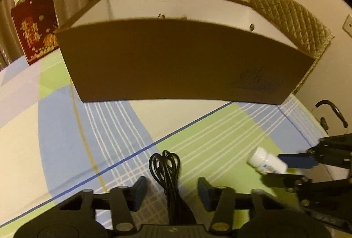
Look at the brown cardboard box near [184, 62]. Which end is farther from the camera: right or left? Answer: Right
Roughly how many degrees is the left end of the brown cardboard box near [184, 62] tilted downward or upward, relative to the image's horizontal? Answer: Up by 3°
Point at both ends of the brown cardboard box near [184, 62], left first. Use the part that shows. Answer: [56, 72] and [309, 86]
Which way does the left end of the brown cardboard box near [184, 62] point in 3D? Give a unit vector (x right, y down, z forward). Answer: x=-0.99, y=0.01, z=-0.15
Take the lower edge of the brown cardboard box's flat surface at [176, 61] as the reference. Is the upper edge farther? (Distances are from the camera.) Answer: No
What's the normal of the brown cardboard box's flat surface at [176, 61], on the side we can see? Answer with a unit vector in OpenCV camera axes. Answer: x=0.09, y=0.83, z=-0.56
